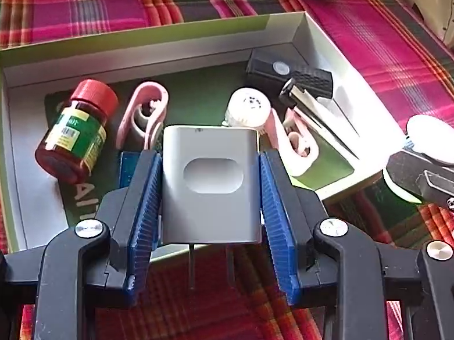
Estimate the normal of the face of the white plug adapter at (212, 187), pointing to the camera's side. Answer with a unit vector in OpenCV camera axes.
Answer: x=0.13, y=-0.26, z=-0.96
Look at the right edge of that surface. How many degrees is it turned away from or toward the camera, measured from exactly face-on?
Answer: 5° away.
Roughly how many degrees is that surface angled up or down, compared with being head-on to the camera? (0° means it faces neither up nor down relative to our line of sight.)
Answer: 12° up.
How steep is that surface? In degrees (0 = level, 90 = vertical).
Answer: 16°.
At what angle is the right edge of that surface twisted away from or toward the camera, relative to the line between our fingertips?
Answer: 3° away.
